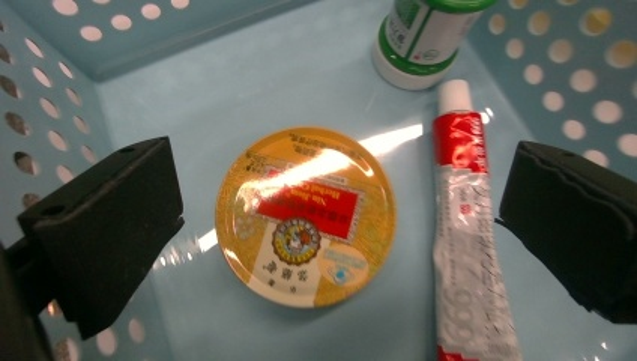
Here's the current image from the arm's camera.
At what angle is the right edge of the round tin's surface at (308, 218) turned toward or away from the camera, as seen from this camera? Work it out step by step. Normal (right, down, forward): (0.00, -0.25, -0.97)
Result: Toward the camera by 2°
